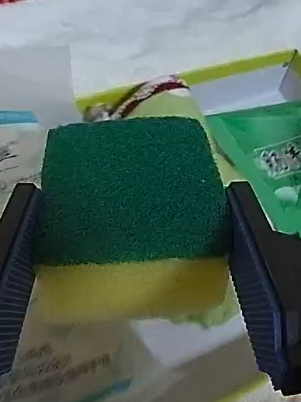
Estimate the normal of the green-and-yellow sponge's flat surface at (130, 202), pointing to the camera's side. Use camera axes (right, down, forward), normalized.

x=-0.01, y=-0.62, z=-0.79

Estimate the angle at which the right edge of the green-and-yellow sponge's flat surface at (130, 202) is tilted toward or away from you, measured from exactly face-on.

3 degrees toward me

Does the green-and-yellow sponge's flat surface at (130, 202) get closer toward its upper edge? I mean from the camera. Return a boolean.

false

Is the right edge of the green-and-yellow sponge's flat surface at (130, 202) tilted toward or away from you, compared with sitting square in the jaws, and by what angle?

3 degrees toward me

